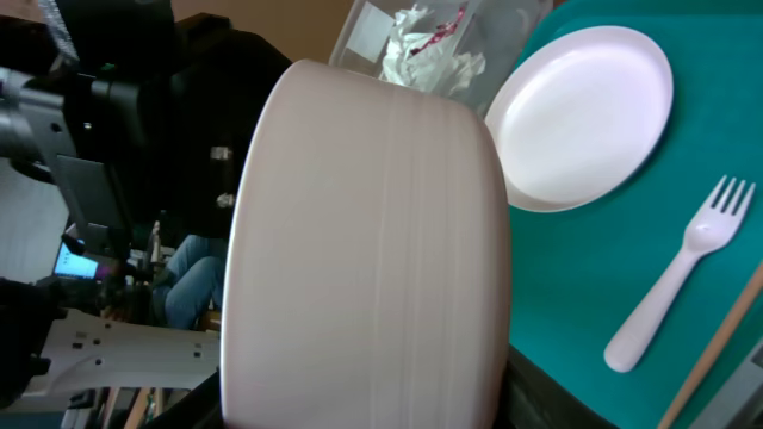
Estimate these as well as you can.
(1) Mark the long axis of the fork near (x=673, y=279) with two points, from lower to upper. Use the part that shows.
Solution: (x=611, y=368) and (x=743, y=180)
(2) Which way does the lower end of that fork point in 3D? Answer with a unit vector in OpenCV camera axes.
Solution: x=-0.43, y=0.88, z=0.20
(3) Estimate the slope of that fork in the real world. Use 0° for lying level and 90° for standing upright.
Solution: 0 deg
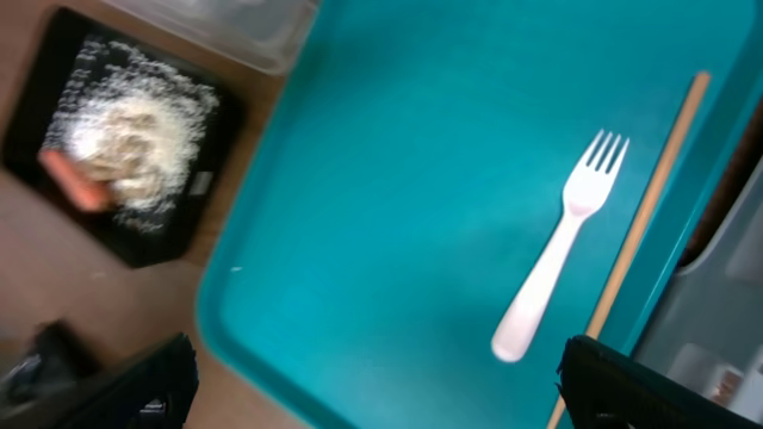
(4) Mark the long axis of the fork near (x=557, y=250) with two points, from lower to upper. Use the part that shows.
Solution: (x=501, y=360) and (x=615, y=133)
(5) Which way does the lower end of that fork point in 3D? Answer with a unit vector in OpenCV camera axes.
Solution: x=-0.42, y=0.90, z=0.07
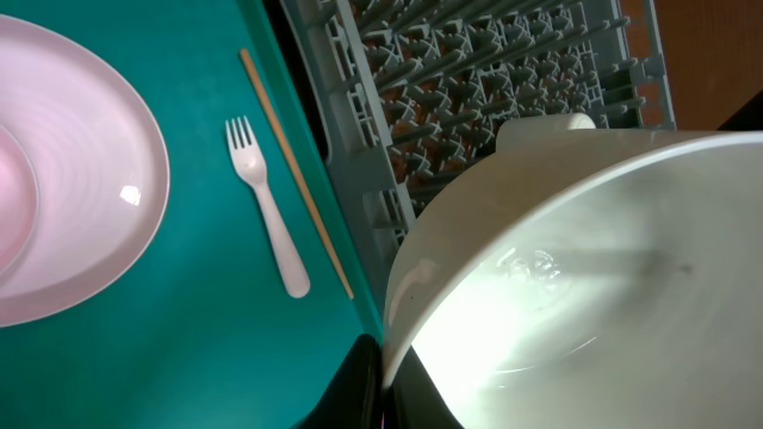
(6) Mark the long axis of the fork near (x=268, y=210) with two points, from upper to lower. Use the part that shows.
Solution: (x=233, y=119) and (x=302, y=296)
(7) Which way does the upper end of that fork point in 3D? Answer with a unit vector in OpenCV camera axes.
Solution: x=-0.32, y=-0.93, z=-0.17
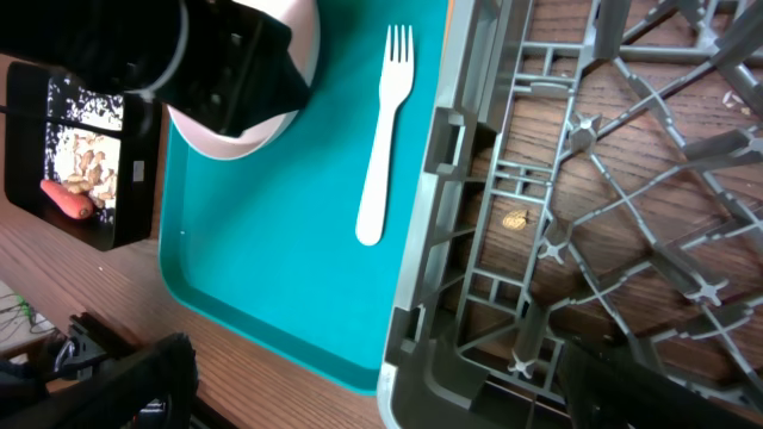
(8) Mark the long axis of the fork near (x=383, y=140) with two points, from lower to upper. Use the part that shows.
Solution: (x=363, y=244) and (x=405, y=25)
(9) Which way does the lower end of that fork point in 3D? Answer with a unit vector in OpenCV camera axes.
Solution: x=-0.19, y=0.97, z=0.17
